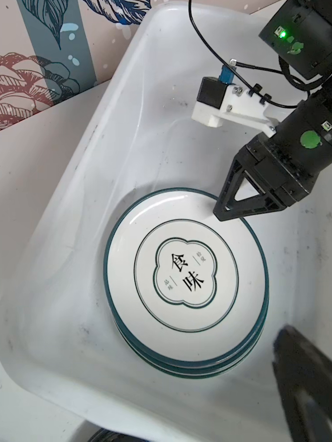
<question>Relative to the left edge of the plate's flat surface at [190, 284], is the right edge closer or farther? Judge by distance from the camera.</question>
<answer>farther</answer>
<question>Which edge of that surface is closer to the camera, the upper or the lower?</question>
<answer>lower</answer>
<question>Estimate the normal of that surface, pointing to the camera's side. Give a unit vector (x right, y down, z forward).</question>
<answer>(0.11, -0.36, -0.93)</answer>
